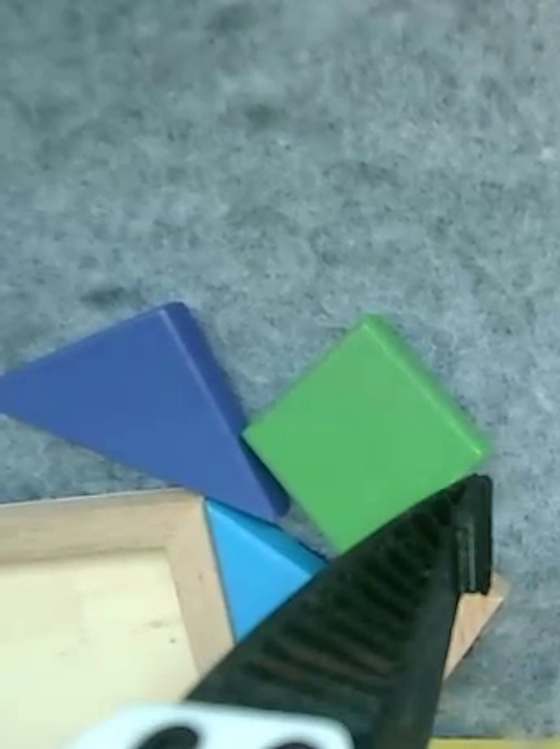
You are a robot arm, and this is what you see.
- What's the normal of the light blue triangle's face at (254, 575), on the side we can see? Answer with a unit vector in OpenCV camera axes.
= (-0.38, 0.24, -0.89)
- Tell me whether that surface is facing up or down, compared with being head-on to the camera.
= Down
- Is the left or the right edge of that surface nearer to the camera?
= Right
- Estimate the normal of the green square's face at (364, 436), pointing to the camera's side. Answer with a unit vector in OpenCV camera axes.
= (-0.46, 0.07, -0.88)
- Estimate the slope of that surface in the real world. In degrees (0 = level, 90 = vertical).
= 10°
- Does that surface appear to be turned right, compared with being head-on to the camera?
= No
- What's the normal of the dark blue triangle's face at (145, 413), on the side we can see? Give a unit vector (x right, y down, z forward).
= (-0.38, 0.24, -0.89)
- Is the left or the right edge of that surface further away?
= Left
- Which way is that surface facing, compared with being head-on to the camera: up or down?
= Down
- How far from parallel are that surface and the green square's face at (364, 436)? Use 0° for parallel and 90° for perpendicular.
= 11°
